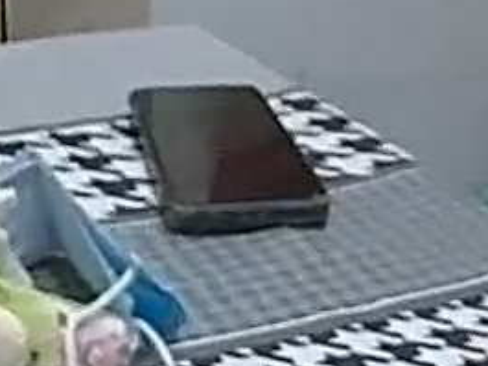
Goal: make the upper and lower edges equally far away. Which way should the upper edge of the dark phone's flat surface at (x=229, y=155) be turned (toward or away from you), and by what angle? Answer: turn it 67° toward me
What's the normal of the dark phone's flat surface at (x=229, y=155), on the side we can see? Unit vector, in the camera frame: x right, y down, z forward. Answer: x=0.06, y=-0.91, z=-0.41
